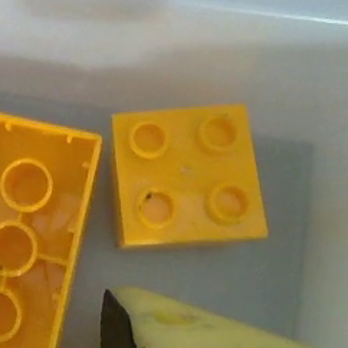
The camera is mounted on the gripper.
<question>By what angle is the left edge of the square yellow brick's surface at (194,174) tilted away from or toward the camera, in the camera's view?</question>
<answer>Toward by 6°</answer>
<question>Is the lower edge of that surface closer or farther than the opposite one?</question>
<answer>Closer</answer>
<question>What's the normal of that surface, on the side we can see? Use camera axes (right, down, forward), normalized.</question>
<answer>[0.07, -0.20, -0.98]</answer>
